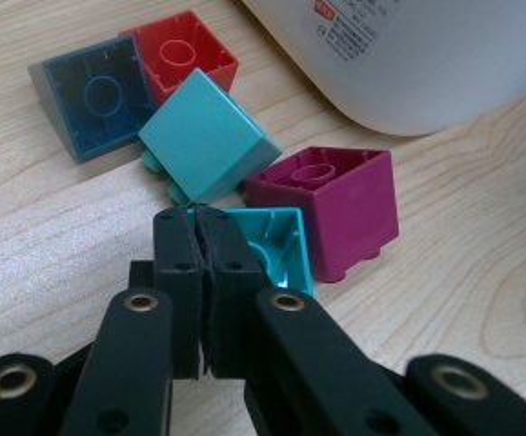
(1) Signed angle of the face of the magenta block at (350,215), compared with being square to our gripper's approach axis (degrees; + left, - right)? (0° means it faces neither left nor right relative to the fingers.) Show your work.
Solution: Normal (right, down, forward): (0.61, 0.23, -0.76)
Fingers: (-0.26, -0.30, 0.92)
Result: -23
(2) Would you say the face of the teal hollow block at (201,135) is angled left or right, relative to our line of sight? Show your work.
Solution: Normal (right, down, forward): (-0.23, 0.03, -0.97)
Result: left
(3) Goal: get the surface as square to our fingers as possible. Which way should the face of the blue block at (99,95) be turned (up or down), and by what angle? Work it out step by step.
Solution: Normal (right, down, forward): (0.62, 0.35, -0.70)
Fingers: (-0.26, -0.30, 0.92)
Result: turn it up by 5°
